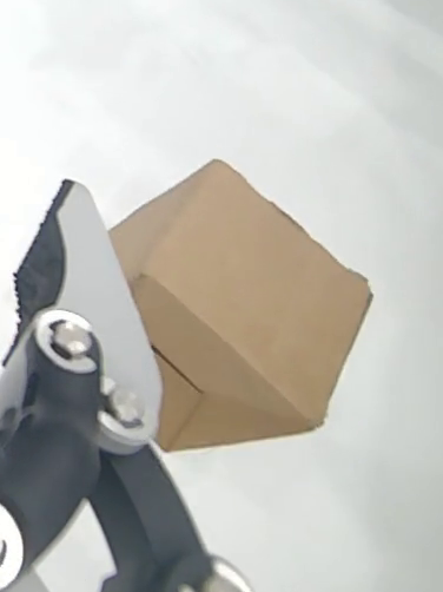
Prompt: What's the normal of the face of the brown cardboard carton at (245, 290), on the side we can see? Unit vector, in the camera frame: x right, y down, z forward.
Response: [0.65, -0.31, -0.69]

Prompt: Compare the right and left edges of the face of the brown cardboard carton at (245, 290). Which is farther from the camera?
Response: The right edge.

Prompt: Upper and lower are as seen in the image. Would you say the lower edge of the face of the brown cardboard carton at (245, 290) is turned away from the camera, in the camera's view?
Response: No.

